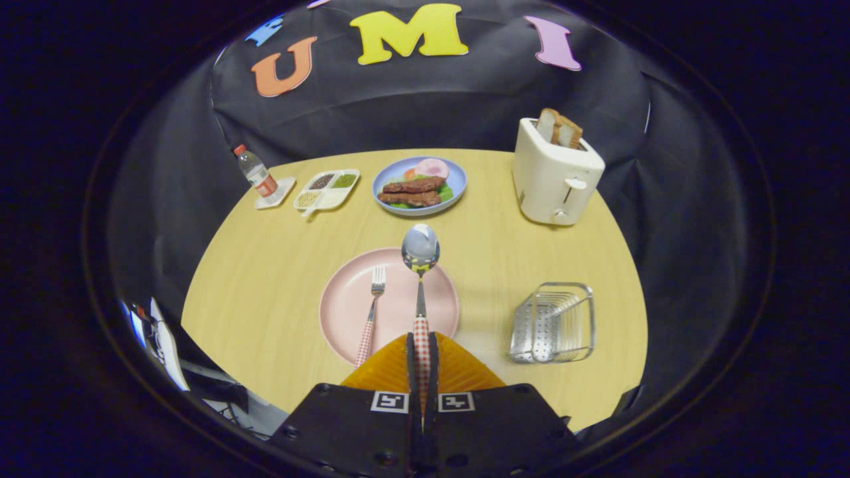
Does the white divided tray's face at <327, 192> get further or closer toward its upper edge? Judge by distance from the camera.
further
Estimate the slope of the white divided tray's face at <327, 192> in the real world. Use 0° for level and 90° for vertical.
3°
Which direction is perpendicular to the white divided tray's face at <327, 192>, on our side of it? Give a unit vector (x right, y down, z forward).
x=-0.06, y=-0.57, z=-0.82
